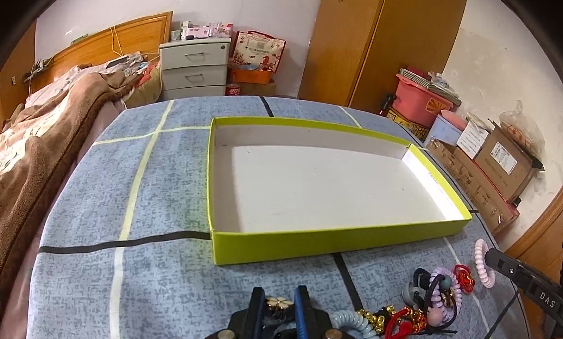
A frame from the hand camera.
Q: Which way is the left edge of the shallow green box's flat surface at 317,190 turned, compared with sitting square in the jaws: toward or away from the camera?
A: Toward
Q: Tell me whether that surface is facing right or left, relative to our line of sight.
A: Right
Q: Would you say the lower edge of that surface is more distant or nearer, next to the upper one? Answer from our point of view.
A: Nearer
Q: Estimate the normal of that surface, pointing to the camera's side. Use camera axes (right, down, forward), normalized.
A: [0.18, -0.79, -0.59]
